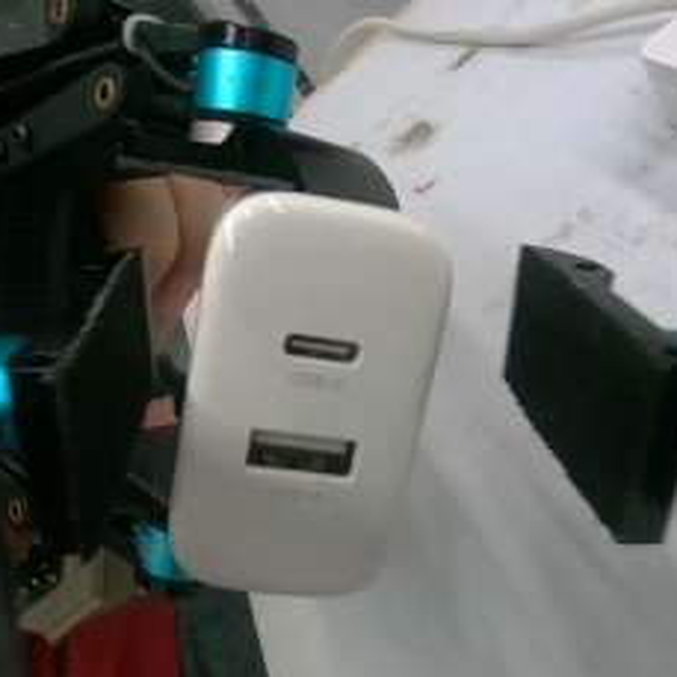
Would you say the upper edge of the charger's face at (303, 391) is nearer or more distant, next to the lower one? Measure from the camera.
nearer

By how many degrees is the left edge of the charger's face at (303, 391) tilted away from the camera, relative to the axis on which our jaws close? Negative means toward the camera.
-3

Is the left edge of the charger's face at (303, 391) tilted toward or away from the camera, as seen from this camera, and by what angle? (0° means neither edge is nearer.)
toward by 5 deg

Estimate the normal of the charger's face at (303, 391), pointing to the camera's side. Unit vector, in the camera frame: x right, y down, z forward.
[0.14, 0.18, -0.97]

